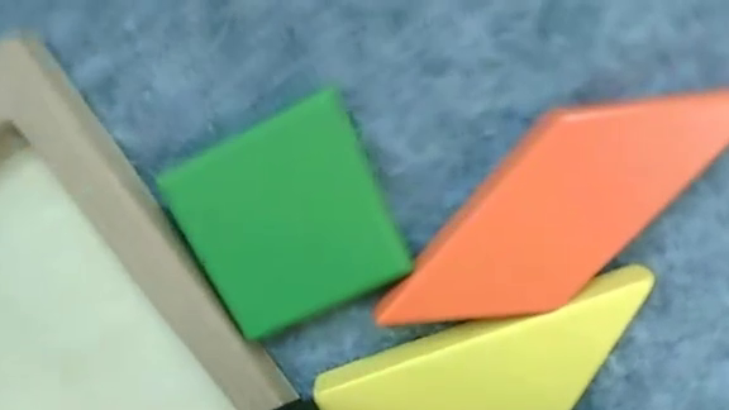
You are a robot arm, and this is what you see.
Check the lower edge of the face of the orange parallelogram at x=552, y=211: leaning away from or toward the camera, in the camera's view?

away

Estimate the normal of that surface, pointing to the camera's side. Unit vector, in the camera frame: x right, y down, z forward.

x=0.02, y=0.24, z=-0.97

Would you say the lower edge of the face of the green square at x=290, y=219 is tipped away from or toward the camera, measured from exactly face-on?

away

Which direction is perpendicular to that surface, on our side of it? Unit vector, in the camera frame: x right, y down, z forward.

x=0.02, y=0.24, z=-0.97

